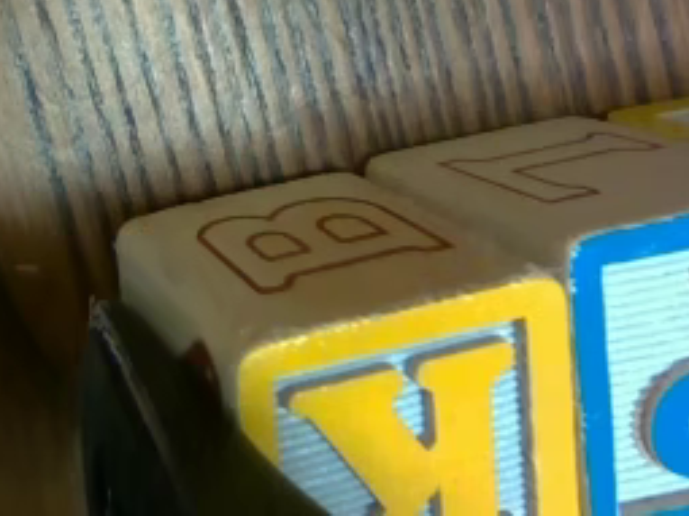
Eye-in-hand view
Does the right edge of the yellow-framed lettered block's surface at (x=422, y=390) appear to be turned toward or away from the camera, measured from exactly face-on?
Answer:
Away.
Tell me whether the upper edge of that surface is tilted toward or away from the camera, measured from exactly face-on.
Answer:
Toward.
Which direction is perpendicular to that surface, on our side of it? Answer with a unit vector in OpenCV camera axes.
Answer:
x=0.48, y=0.31, z=-0.82
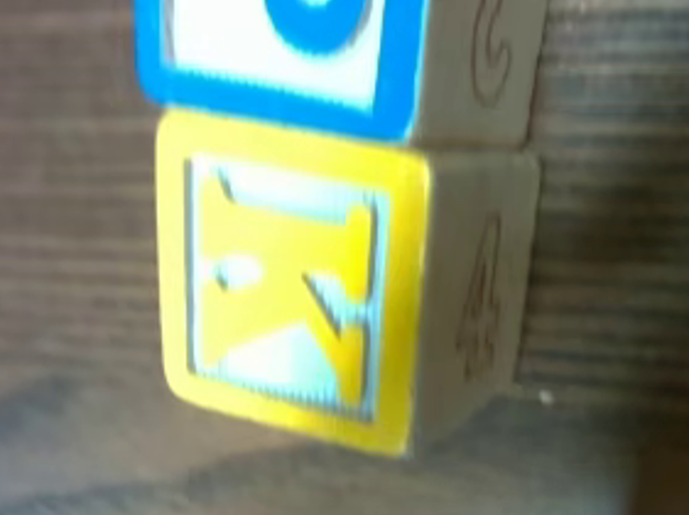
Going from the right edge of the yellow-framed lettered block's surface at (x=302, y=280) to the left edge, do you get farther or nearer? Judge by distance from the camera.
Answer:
Farther.
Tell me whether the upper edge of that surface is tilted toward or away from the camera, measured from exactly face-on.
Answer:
Toward.
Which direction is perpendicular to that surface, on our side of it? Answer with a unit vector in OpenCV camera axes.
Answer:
x=-0.52, y=0.11, z=-0.85
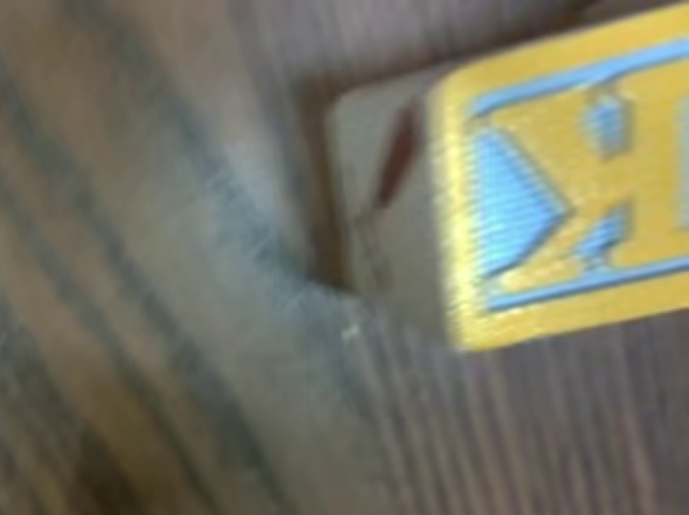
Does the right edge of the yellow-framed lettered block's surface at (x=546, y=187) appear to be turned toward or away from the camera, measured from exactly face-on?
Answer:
Away.
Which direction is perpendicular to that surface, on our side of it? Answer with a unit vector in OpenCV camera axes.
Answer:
x=0.32, y=0.14, z=-0.94
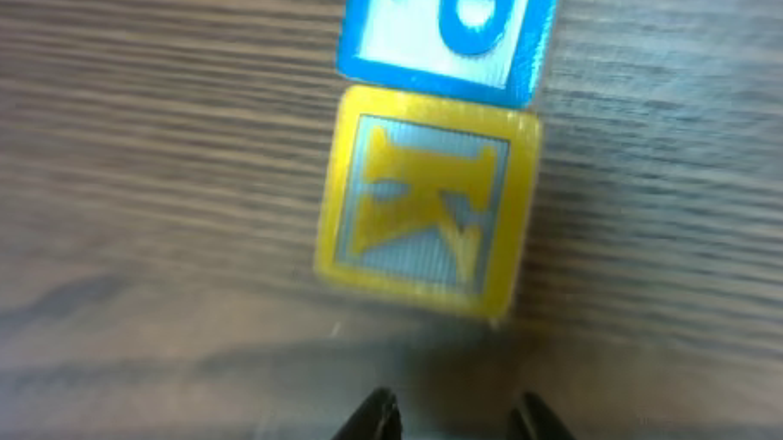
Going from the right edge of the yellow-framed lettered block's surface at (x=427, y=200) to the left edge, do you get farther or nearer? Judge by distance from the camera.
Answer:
Farther.
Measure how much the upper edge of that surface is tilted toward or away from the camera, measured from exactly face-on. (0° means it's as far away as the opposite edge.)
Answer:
2 deg toward.
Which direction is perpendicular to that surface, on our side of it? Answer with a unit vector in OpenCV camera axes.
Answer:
x=-0.23, y=0.07, z=-0.97
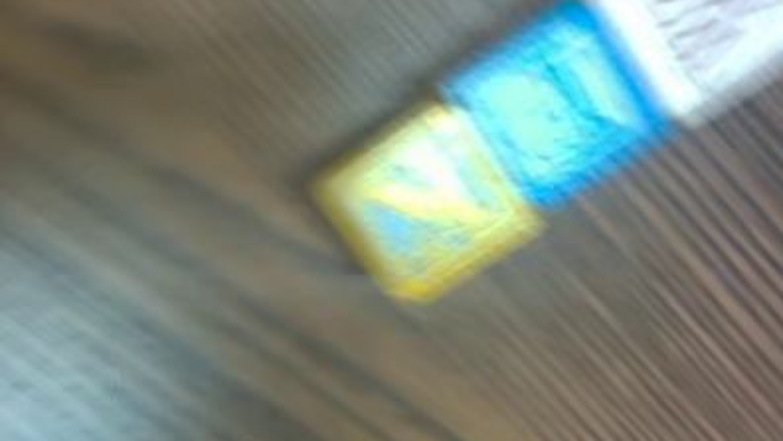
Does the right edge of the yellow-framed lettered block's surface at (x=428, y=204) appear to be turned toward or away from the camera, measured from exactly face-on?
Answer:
Away.
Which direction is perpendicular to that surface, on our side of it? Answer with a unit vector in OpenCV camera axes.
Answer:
x=0.15, y=0.13, z=-0.98
